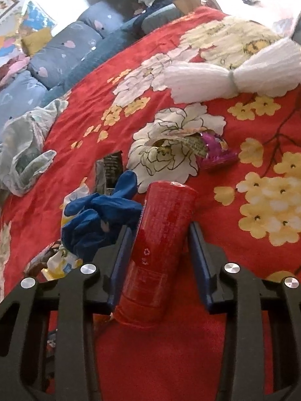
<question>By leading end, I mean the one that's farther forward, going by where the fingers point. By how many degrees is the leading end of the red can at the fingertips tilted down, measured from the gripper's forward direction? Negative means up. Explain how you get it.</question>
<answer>Ends: upper [173, 181]; lower [136, 328]
Axis, lower to upper (right, down, forward): (0.23, -0.97, 0.04)
Fingers: (0.03, -0.34, 0.94)
Result: -67</answer>
